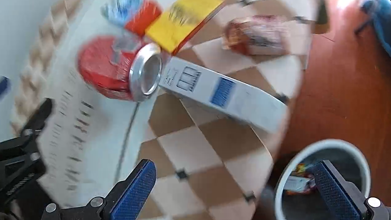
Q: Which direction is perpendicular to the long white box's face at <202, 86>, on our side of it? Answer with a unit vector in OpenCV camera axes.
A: [-0.19, -0.09, -0.98]
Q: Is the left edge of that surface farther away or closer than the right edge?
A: farther away
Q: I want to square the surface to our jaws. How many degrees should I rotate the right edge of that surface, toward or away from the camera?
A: turn it toward the camera by 1°
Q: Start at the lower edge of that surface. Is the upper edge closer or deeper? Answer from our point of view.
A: deeper
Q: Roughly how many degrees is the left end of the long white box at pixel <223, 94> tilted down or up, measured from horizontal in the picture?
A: up by 23°
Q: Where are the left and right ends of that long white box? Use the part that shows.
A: <164, 68> and <283, 119>
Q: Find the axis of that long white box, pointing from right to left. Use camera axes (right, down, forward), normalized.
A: [-0.91, -0.39, 0.14]
